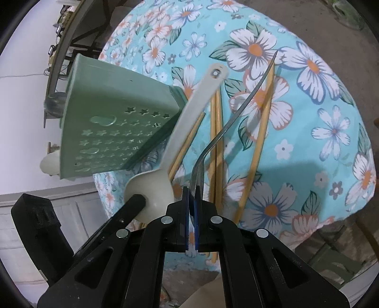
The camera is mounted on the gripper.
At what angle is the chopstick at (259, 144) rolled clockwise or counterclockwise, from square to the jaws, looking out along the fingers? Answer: CW by 11 degrees.
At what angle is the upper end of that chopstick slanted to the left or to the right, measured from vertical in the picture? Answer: Right by 13 degrees.
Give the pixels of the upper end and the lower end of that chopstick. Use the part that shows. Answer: (271, 63) and (234, 223)
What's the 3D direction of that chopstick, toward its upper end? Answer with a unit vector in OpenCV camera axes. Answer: [0.19, -0.96, -0.19]
